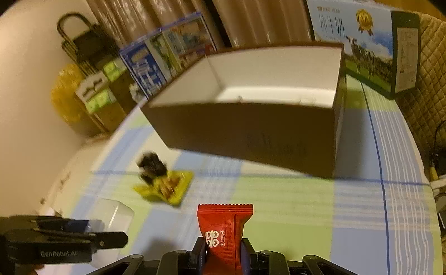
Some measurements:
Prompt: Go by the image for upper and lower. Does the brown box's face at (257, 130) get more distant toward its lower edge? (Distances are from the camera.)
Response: yes

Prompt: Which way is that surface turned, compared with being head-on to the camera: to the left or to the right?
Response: to the left

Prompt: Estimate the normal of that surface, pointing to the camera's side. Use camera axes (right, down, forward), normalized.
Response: [-0.47, 0.69, -0.56]

